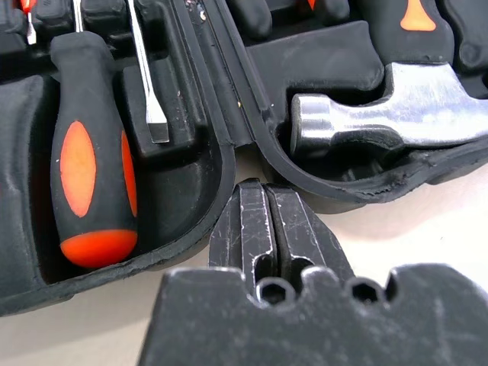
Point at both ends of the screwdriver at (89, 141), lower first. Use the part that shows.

(99, 267) and (78, 0)

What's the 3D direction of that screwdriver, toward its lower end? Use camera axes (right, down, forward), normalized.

[0.24, 0.92, -0.31]

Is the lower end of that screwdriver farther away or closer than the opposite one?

closer

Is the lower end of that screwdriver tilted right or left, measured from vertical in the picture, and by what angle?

right by 4 deg

